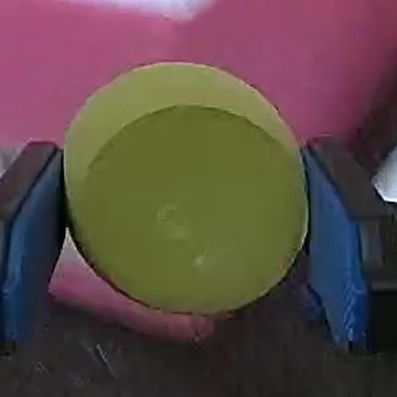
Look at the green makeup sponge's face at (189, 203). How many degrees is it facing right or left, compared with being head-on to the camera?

right by 1°

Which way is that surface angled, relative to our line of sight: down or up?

down

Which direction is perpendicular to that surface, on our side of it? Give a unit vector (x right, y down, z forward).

[0.03, 0.30, -0.95]

